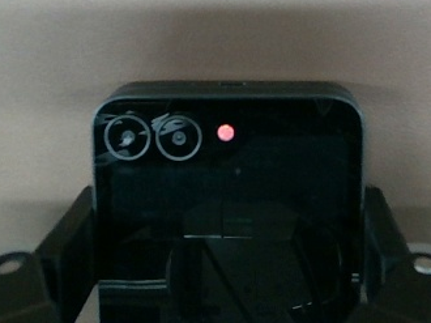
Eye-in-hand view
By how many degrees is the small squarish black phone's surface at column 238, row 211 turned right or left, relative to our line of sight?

left by 4 deg

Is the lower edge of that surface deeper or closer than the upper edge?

deeper

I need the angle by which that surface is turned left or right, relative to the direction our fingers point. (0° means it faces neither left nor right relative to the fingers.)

left by 1 deg

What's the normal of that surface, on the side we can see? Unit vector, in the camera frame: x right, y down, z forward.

(-0.11, 0.31, -0.95)

